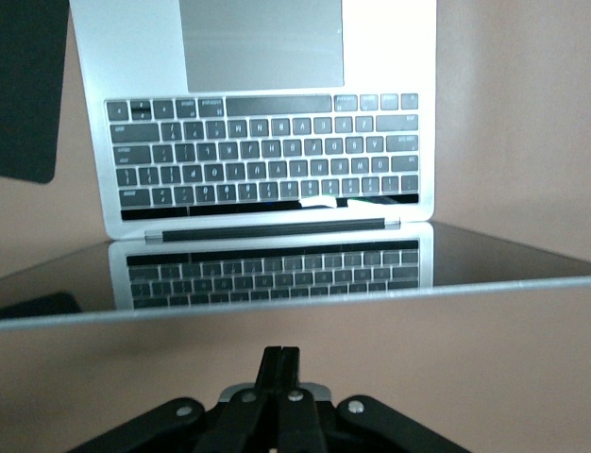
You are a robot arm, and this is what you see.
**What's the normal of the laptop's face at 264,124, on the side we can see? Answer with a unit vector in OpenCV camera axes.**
[0.08, 0.16, -0.98]

